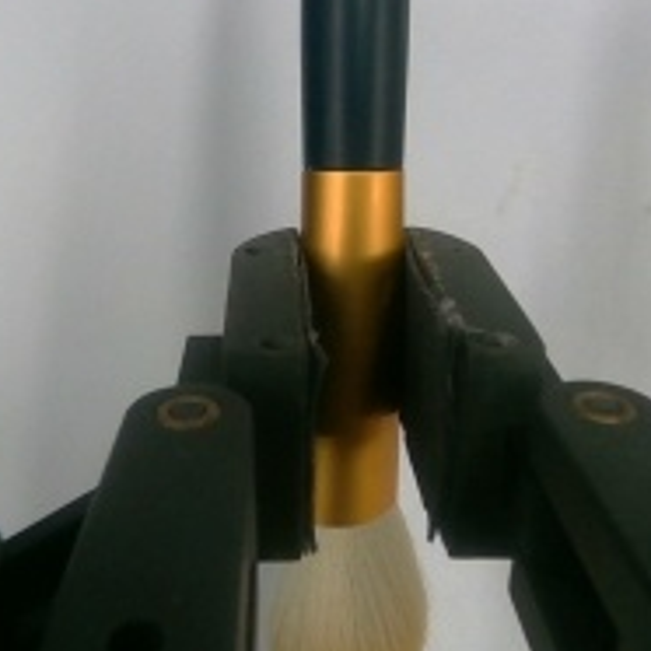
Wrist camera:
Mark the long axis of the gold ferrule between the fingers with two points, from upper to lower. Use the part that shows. x=350, y=172 and x=359, y=523
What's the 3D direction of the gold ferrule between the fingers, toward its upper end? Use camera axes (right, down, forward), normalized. x=-0.04, y=-0.95, z=-0.30
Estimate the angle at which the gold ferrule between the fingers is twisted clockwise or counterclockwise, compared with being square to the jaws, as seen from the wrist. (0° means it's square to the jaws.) 3° counterclockwise.
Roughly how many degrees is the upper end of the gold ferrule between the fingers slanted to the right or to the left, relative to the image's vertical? 1° to the left.
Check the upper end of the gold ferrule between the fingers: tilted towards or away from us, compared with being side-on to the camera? Towards us.
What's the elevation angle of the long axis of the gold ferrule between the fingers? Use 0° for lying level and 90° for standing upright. 23°.
